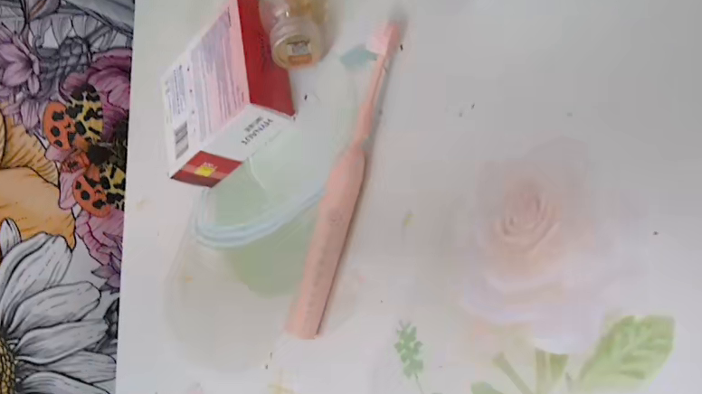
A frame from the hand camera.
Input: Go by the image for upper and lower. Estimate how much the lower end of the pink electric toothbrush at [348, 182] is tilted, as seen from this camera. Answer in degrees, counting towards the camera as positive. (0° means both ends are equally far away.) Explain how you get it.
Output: Ends: lower [301, 338]; upper [398, 14]
Axis, upper to lower (right, down, forward): [-0.31, 0.95, 0.00]
Result: 1
